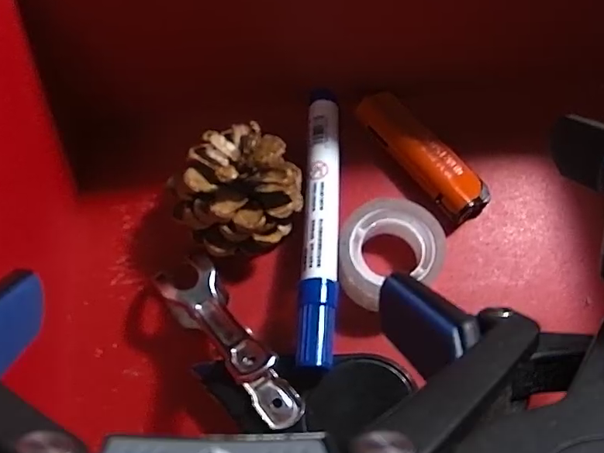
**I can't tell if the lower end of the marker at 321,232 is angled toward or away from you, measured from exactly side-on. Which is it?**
Toward.

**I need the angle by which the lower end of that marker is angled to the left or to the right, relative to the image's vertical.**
Left by 2°.

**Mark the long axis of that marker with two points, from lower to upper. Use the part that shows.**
314,368 and 324,95

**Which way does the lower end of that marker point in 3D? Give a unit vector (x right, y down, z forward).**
[-0.05, 0.85, -0.52]

